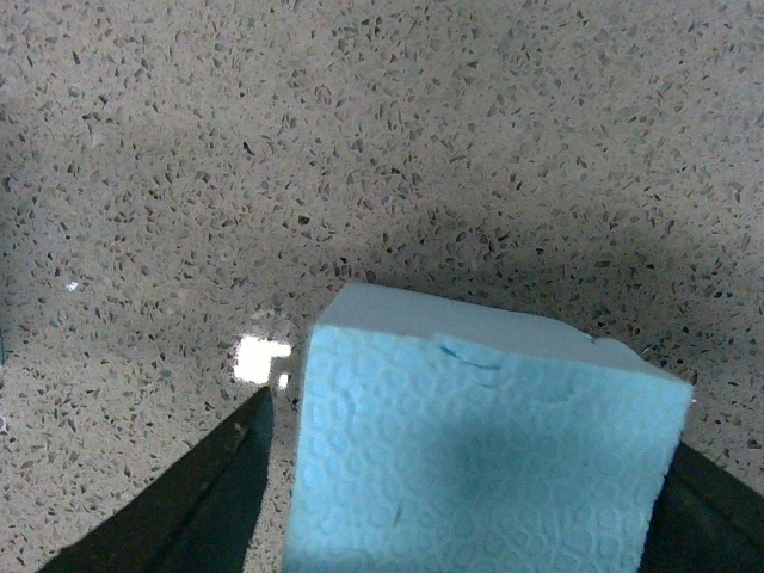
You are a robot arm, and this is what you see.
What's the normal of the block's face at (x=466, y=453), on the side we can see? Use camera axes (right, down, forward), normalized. x=-0.02, y=0.01, z=-1.00
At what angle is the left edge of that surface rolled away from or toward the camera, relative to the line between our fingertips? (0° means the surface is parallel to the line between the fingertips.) 1° away from the camera
